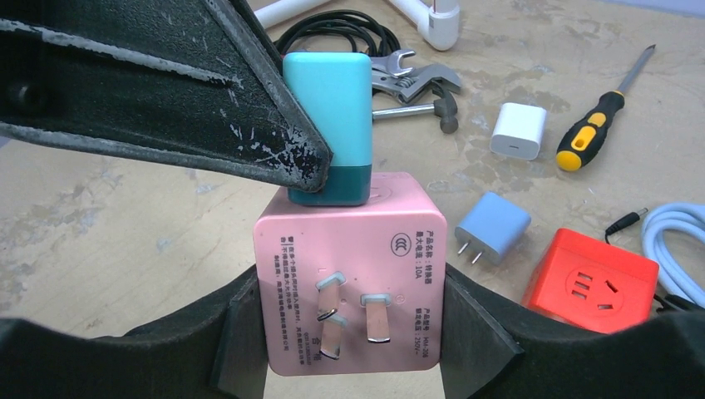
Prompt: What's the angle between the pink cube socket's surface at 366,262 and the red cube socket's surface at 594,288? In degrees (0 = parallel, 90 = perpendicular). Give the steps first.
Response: Normal (right, down, forward): x=0.04, y=0.16, z=-0.99
Other normal: x=-0.20, y=-0.52, z=-0.83
Result: 43 degrees

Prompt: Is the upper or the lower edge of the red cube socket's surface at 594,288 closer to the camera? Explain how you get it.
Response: Normal (right, down, forward): x=-0.20, y=-0.52, z=-0.83
Result: the lower edge

